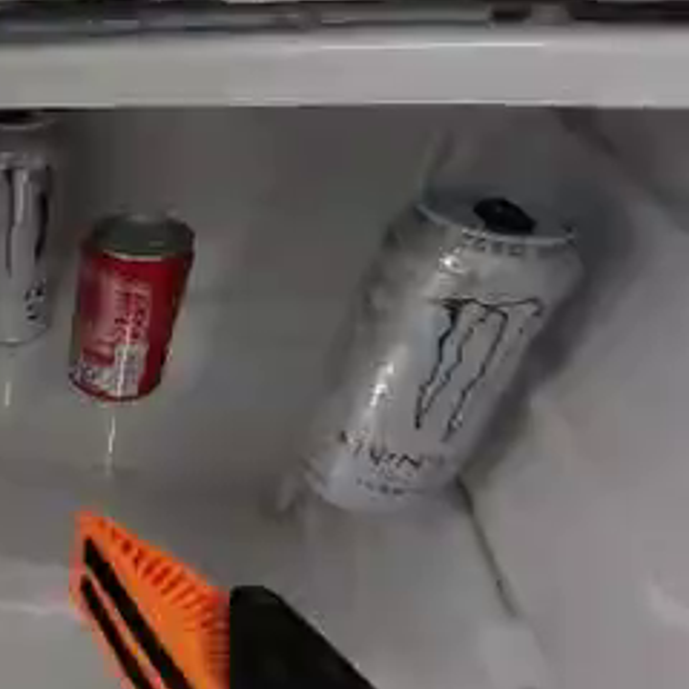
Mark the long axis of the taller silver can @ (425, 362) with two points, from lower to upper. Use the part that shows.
(355, 510) and (501, 196)
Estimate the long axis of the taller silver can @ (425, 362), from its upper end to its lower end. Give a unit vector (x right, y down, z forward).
[-0.25, 0.84, 0.48]
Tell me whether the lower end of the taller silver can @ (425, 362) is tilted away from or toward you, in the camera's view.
Away
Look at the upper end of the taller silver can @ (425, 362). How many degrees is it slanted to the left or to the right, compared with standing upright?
Left by 2°
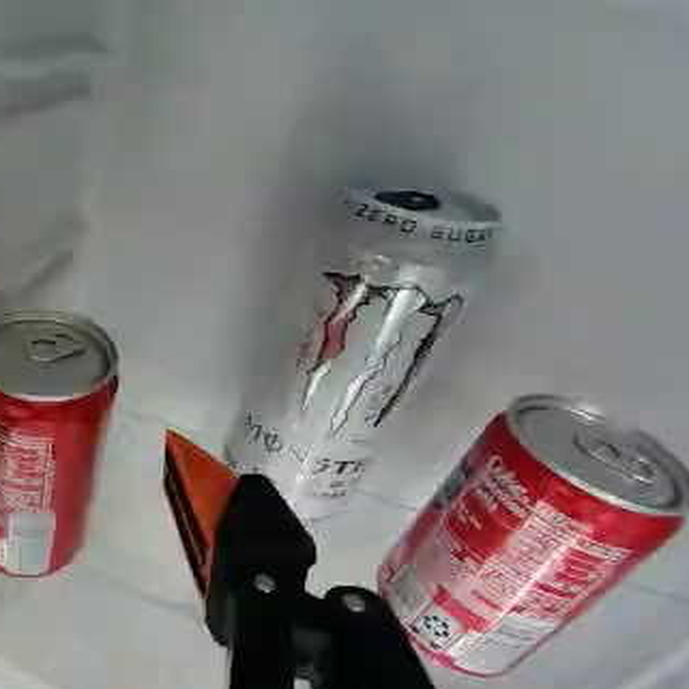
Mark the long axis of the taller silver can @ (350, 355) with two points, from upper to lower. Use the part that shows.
(435, 186) and (273, 502)
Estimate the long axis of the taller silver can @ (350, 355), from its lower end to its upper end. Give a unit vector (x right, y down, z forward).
[0.36, -0.83, -0.42]
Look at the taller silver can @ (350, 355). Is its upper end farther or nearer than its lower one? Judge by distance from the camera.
Nearer
